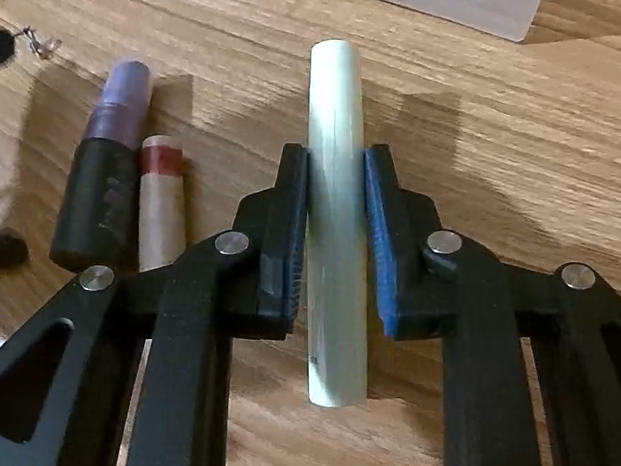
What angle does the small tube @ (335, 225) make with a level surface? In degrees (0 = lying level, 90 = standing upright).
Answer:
15 deg
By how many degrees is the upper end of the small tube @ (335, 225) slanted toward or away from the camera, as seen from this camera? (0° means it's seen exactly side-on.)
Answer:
away by 2 deg
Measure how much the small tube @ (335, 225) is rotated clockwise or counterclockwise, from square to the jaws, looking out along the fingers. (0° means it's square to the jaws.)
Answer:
counterclockwise by 1 deg
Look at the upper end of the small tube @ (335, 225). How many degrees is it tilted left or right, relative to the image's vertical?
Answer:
left by 1 deg
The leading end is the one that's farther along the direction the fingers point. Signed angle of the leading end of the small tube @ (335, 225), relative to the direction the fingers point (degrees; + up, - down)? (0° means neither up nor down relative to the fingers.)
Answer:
51
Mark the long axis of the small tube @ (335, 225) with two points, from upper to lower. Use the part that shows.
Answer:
(332, 40) and (337, 406)
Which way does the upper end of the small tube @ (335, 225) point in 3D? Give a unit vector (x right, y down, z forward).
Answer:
(0.00, -1.00, 0.01)
